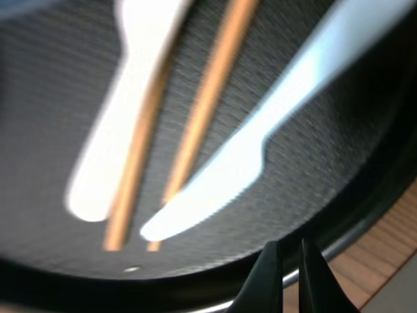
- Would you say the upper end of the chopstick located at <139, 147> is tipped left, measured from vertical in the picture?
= No
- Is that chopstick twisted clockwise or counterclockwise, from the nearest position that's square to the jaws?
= Clockwise
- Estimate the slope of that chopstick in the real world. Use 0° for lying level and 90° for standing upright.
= 0°
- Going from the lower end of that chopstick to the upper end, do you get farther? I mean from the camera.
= No
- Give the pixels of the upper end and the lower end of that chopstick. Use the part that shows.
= <168, 50> and <110, 250>
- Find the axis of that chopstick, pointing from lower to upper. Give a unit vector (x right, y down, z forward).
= x=0.32, y=-0.85, z=-0.42
